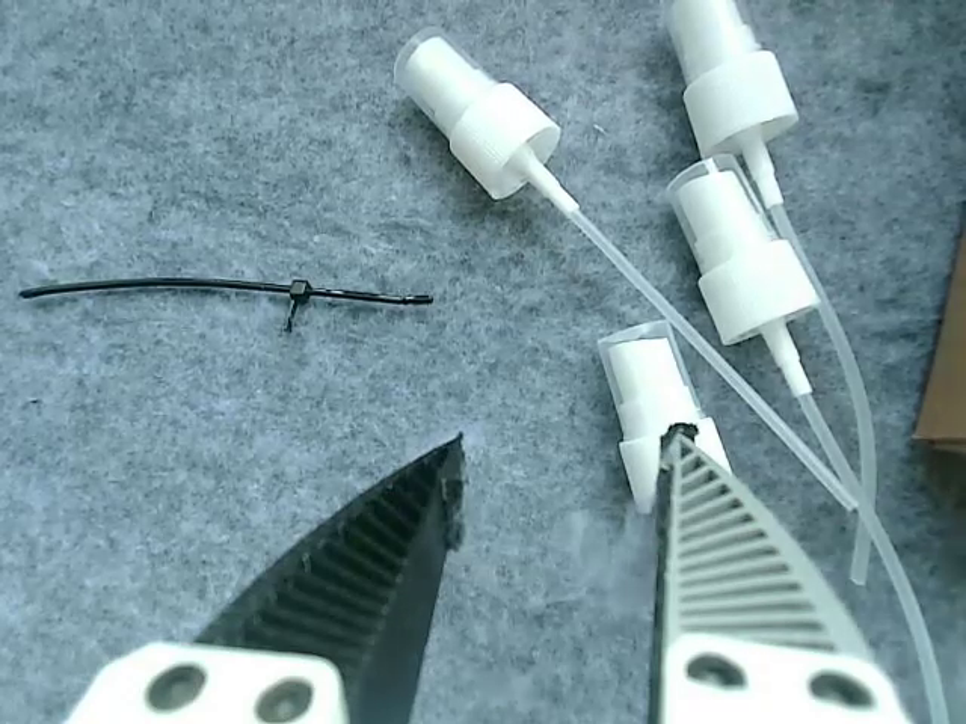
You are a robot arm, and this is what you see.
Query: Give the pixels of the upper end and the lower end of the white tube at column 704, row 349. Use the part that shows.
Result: column 570, row 209 and column 856, row 507
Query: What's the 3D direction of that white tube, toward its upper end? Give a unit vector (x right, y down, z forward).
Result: (-0.65, -0.74, 0.16)
